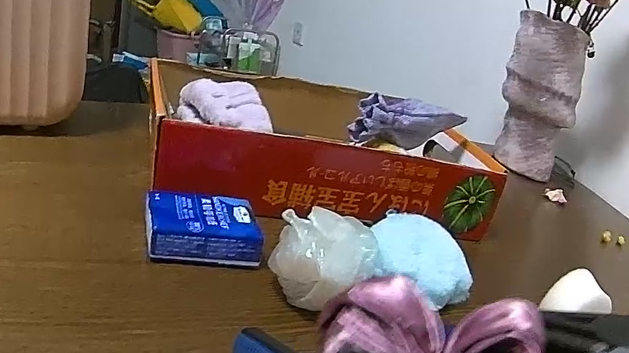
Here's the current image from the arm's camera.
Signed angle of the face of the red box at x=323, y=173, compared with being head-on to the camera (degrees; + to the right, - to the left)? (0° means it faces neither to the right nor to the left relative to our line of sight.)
19

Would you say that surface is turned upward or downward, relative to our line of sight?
down

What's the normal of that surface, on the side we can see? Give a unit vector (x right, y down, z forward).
x=0.28, y=0.44, z=-0.85

